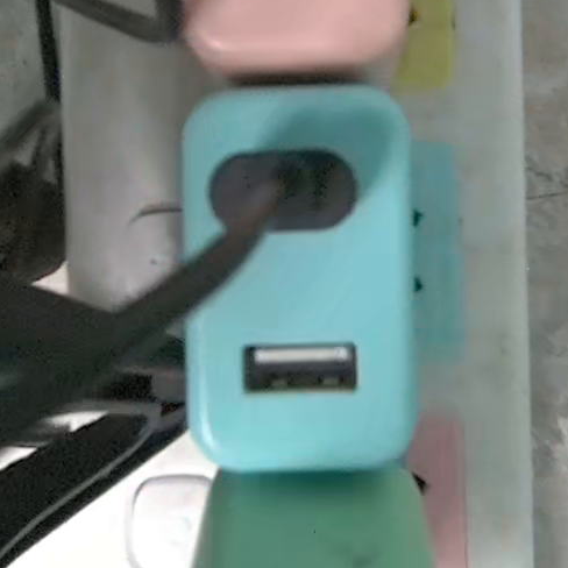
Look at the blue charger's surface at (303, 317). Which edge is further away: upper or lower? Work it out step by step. Normal (right, down, forward): (-0.01, 0.12, -0.99)
Result: The lower edge.
